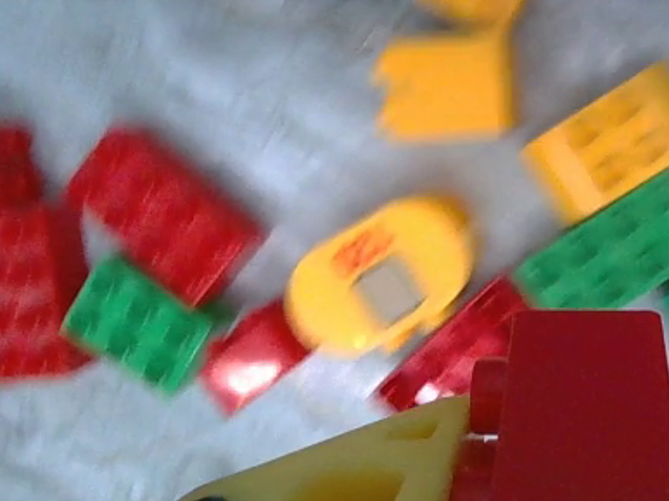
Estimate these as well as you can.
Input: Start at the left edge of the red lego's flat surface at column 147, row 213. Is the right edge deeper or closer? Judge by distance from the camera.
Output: closer
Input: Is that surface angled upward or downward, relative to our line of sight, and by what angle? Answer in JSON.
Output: {"direction": "down", "degrees": 8}
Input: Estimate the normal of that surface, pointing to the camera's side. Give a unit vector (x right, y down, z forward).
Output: (-0.36, 0.17, -0.92)
